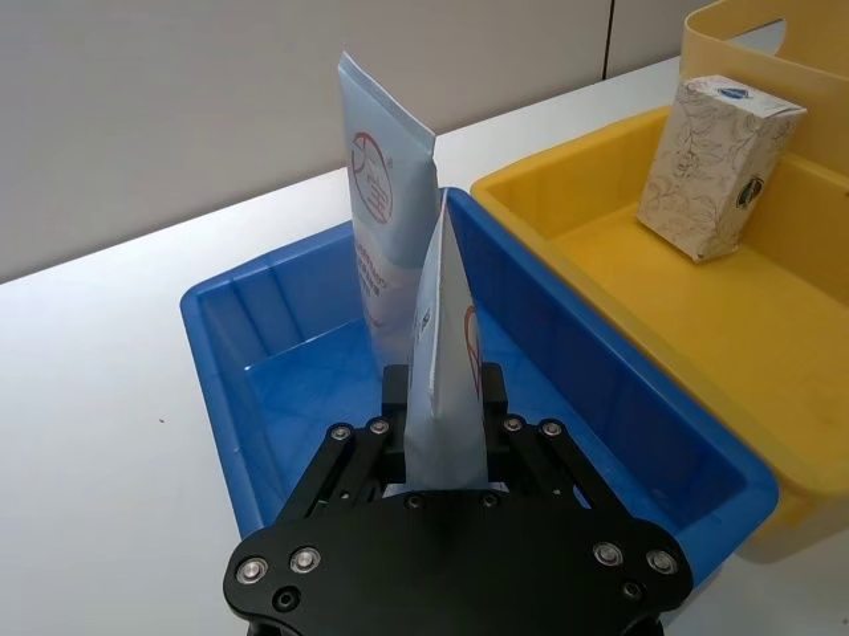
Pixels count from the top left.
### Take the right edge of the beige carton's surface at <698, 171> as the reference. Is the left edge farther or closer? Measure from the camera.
Farther.

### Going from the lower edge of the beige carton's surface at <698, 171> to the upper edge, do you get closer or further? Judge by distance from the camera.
Closer.

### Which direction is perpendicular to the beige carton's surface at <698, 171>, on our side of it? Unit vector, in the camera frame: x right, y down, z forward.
(-0.89, 0.31, -0.33)

